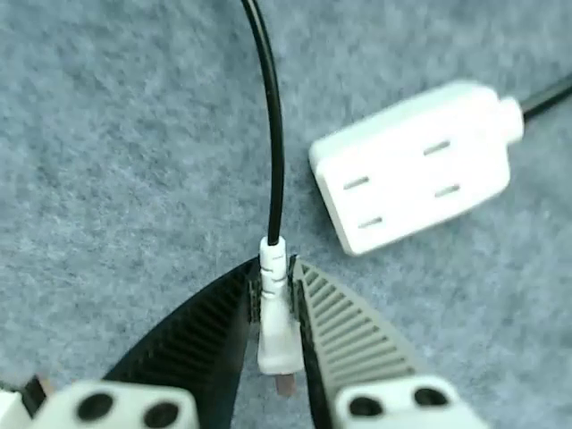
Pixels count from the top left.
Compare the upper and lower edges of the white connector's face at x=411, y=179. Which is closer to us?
Upper
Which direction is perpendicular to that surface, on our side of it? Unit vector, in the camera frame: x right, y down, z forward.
x=0.04, y=0.39, z=-0.92
